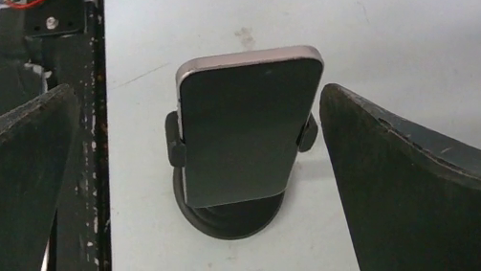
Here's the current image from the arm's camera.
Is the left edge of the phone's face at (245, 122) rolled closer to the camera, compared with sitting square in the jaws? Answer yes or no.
Yes.
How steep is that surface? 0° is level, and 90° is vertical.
68°.
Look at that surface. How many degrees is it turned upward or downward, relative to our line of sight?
56° downward.
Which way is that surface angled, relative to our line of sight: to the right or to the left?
To the right.
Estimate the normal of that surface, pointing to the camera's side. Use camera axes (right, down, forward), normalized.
(0.22, 0.82, -0.53)
